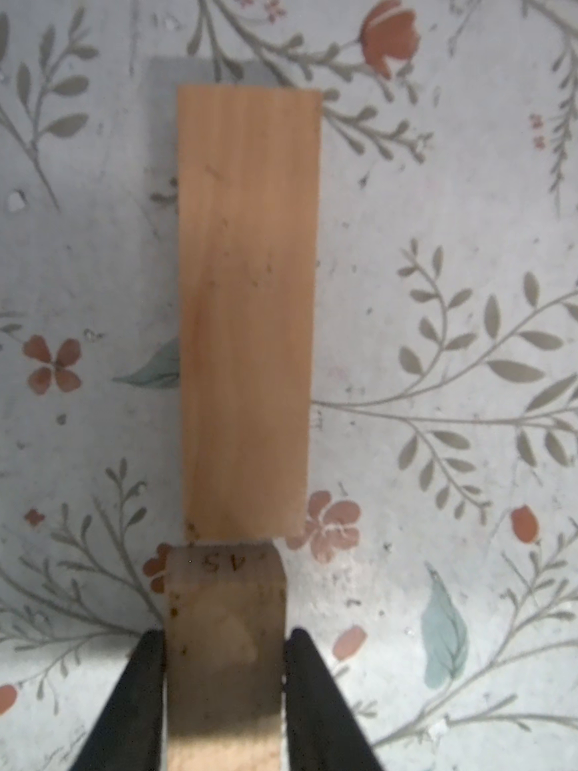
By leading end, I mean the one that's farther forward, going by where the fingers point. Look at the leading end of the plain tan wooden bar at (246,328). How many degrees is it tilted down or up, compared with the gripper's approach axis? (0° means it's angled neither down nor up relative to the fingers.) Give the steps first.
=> Ends: upper (252,84); lower (242,542)
Axis, lower to upper (right, down, forward): x=0.04, y=-0.99, z=-0.15
Fingers: x=-0.13, y=-0.43, z=0.89
Result: 74 degrees up
